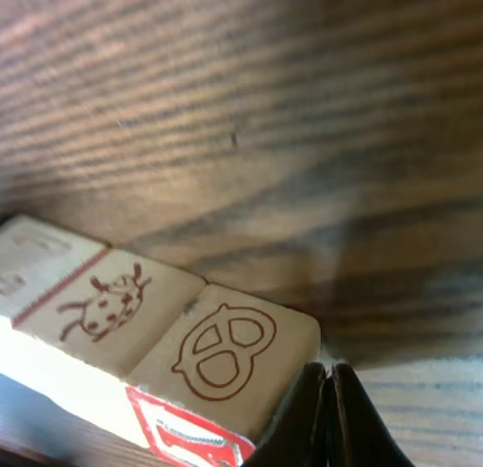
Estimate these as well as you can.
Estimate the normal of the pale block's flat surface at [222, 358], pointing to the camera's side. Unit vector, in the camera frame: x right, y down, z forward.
(-0.12, -0.75, -0.65)

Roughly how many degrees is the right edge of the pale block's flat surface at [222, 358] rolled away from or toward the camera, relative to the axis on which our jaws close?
1° away

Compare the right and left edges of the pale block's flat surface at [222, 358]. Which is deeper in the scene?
left

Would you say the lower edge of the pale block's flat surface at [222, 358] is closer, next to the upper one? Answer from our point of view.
yep

